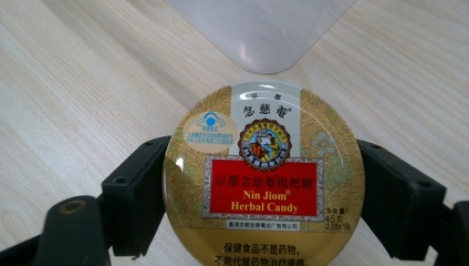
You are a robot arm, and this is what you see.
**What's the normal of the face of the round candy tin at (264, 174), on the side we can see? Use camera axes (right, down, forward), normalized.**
[0.00, -0.14, -0.99]

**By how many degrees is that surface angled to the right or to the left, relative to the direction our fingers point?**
0 degrees

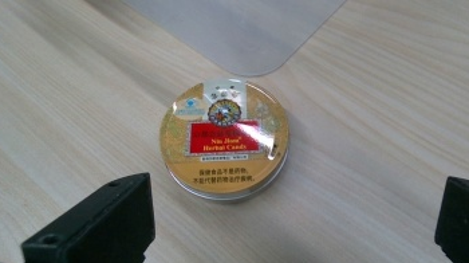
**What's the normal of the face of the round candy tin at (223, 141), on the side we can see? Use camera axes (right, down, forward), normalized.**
[-0.09, -0.48, -0.87]

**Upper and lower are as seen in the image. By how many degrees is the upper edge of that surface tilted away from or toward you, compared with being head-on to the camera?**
27 degrees away from me

